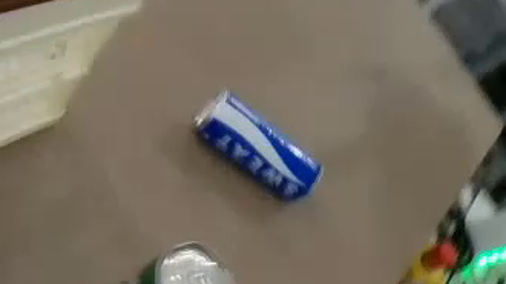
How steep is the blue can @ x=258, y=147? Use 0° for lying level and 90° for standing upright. 1°
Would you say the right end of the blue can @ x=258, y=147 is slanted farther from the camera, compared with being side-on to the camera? Yes
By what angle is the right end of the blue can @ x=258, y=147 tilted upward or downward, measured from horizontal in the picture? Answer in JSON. {"direction": "down", "degrees": 39}
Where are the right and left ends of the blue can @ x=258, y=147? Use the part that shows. x=312, y=189 and x=205, y=104
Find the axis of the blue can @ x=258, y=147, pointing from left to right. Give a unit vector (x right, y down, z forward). x=0.74, y=0.58, z=0.34
